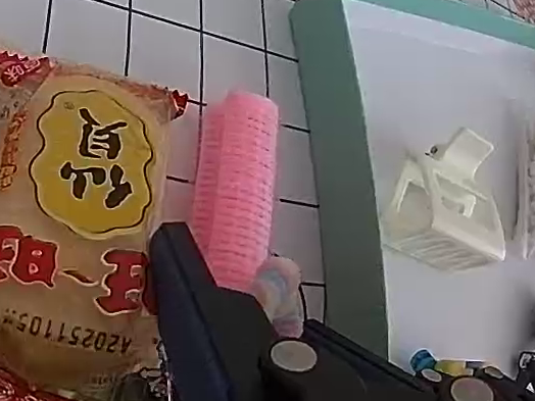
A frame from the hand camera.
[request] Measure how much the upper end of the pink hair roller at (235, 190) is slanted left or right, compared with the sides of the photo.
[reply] Right by 3 degrees
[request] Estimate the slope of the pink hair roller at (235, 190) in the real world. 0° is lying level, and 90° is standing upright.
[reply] 4 degrees
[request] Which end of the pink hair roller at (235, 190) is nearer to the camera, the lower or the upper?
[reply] Lower
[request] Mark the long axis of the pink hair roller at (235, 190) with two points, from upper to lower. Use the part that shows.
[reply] (238, 91) and (228, 290)
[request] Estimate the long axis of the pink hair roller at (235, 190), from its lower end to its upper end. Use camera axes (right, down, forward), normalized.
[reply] x=0.02, y=-0.94, z=0.34
